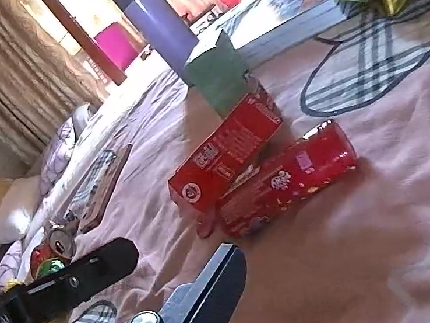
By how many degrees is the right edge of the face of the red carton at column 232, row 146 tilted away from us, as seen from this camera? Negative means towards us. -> 3
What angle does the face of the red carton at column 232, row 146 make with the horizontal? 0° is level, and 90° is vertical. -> 61°
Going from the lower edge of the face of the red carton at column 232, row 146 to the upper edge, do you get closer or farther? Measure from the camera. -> farther
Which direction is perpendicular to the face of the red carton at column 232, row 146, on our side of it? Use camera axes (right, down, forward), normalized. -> (0.00, -0.21, -0.98)
